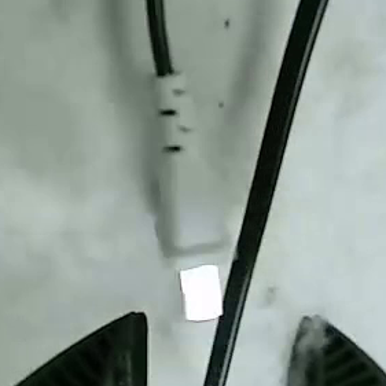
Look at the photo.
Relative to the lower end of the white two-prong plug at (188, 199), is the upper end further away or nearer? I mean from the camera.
nearer
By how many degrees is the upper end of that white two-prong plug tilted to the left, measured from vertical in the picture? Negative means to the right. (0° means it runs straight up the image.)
9
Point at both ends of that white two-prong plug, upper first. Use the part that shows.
(168, 74) and (207, 320)
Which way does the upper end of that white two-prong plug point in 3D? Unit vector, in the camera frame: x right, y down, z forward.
(-0.14, -0.91, -0.40)
